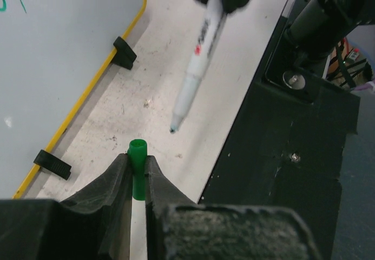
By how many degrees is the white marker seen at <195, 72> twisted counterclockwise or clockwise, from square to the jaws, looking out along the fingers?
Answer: CW by 18 degrees
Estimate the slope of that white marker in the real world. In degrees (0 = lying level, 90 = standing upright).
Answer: 49 degrees
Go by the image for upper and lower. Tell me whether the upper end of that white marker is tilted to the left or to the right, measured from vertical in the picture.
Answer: right
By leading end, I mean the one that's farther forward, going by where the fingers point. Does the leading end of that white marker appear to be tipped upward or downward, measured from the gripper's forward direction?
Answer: up
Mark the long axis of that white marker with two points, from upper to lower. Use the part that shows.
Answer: <221, 0> and <172, 133>
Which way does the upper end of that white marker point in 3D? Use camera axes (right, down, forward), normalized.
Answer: (0.34, -0.87, -0.35)
